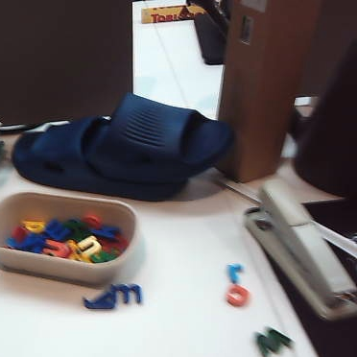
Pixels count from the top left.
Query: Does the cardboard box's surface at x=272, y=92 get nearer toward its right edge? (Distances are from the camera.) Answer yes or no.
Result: No
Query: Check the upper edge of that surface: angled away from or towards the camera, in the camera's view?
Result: Towards the camera
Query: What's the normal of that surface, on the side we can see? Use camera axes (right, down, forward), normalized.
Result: [0.45, 0.52, -0.72]
